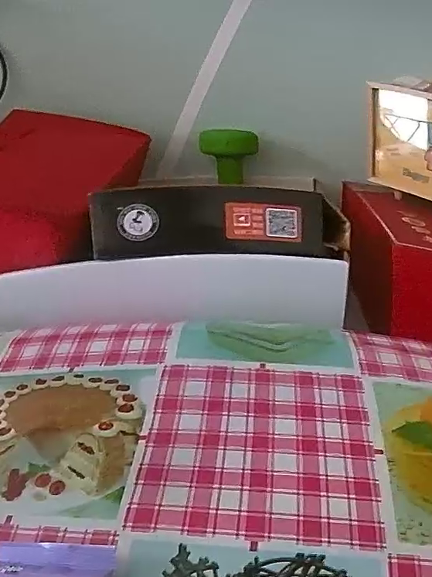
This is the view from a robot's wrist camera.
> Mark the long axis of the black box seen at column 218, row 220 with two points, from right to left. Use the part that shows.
column 347, row 224 and column 90, row 231
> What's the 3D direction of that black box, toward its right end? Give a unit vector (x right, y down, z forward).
(1.00, -0.05, 0.02)
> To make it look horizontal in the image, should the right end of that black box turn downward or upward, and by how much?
turn it downward by 2°
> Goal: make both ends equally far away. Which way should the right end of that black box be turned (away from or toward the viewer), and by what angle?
turn it toward the viewer by 2°
